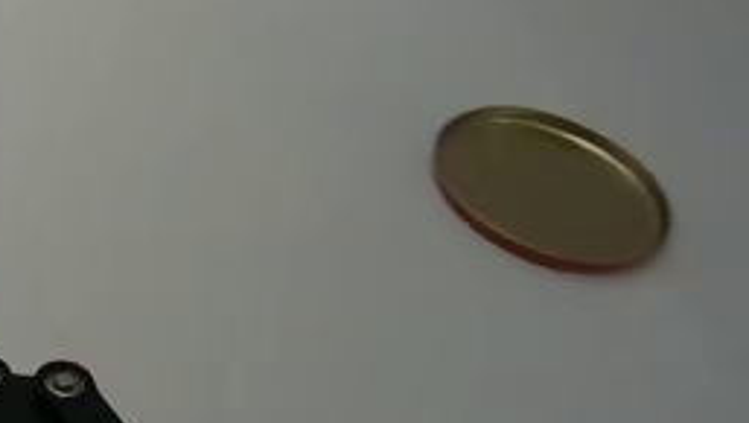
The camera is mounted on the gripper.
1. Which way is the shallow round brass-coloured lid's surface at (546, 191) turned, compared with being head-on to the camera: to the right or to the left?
to the right
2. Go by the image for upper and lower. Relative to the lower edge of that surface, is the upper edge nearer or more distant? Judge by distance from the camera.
more distant
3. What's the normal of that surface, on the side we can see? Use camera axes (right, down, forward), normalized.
x=0.31, y=-0.57, z=-0.76
